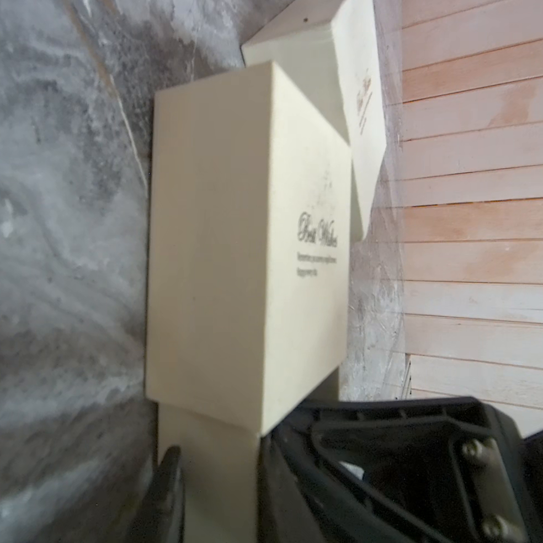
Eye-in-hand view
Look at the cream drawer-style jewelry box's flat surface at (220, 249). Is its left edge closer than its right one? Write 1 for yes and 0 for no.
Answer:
0
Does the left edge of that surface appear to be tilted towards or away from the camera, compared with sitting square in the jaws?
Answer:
Away
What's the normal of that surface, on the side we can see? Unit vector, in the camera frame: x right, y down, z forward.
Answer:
(-0.39, 0.02, -0.92)
